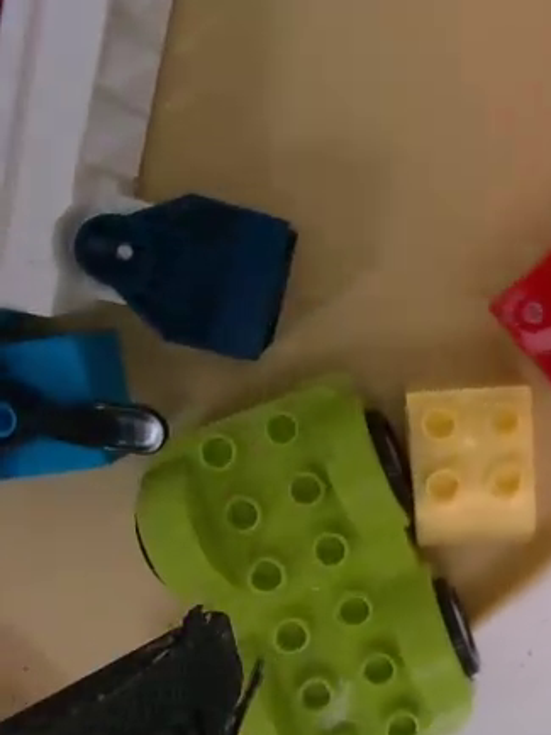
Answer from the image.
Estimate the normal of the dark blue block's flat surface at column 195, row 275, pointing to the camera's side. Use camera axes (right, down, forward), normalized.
(-0.01, 0.09, -1.00)

